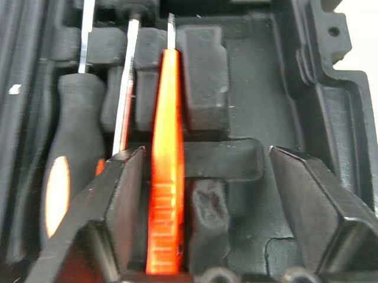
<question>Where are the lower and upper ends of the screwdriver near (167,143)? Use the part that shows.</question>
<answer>(164,274) and (171,13)</answer>
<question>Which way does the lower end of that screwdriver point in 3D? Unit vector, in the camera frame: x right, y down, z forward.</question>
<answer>x=0.00, y=0.97, z=-0.24</answer>
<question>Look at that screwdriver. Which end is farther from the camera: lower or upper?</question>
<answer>upper</answer>
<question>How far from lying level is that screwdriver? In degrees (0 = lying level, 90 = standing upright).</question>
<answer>3 deg</answer>
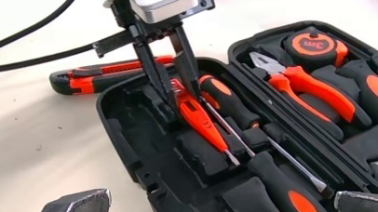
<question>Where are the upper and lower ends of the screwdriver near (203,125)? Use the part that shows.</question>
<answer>(169,82) and (237,166)</answer>
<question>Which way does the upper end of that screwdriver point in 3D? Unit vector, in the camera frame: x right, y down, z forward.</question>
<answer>x=-0.46, y=-0.56, z=0.69</answer>
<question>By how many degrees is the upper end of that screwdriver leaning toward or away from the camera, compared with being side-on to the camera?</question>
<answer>away by 41 deg</answer>
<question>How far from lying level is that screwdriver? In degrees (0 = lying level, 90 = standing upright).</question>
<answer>1 deg</answer>
